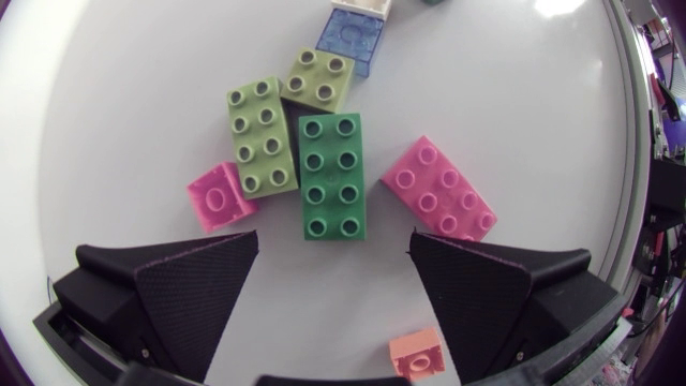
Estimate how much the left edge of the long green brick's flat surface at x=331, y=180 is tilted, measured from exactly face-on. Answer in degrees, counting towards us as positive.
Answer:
-8
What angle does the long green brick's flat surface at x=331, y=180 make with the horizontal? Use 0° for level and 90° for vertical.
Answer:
2 degrees
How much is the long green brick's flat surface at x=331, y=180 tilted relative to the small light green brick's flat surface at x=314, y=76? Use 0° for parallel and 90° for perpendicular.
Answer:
3 degrees
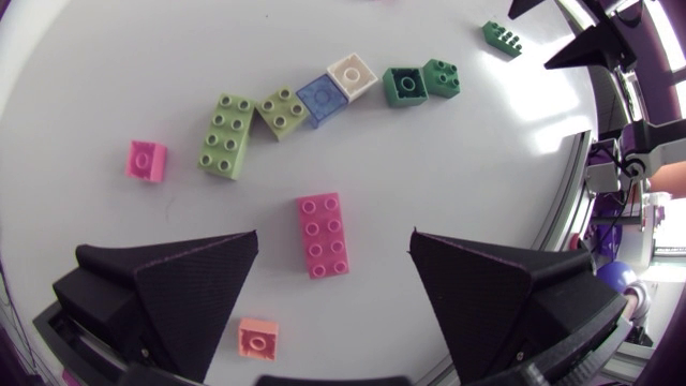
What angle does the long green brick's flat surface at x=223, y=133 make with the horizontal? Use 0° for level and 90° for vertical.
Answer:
1 degree
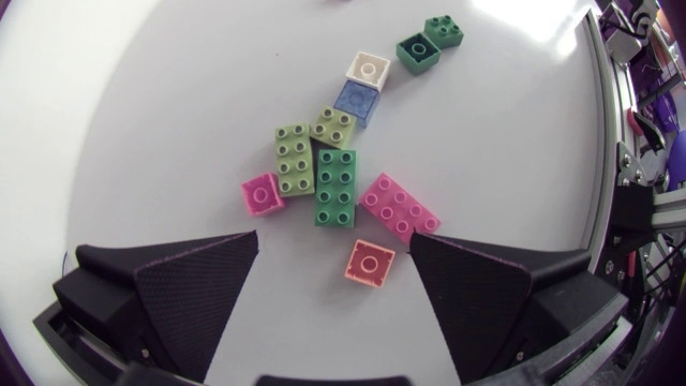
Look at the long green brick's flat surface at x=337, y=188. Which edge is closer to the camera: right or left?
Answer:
right
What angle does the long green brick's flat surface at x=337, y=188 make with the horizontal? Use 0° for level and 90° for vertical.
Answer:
2 degrees
